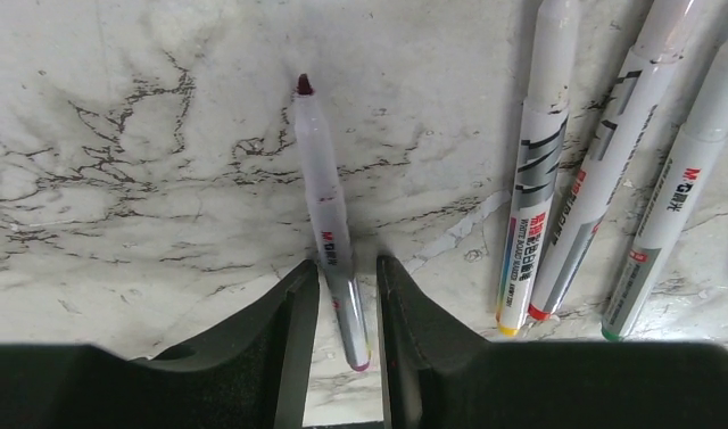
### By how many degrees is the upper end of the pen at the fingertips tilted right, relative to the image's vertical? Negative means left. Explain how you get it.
Ends: upper (300,74); lower (360,371)
Result: -11

